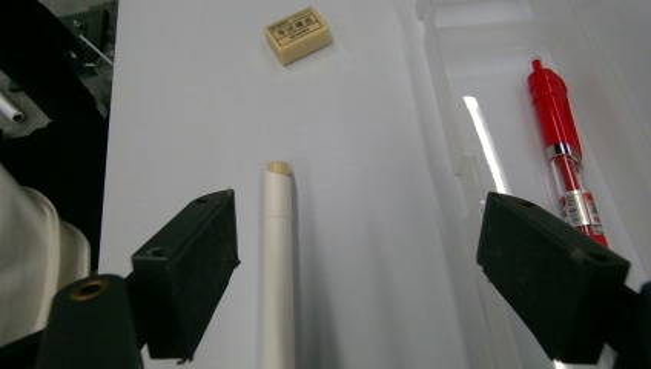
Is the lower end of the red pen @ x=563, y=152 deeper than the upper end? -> No.
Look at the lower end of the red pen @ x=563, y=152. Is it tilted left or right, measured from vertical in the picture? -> Right.
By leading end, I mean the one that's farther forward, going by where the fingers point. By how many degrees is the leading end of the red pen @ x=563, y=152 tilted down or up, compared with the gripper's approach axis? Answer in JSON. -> {"direction": "up", "degrees": 50}
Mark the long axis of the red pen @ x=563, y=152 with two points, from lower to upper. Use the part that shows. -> x=589, y=248 and x=537, y=59
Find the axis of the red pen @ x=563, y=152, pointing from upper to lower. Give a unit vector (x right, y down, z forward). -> [-0.04, 0.92, -0.39]
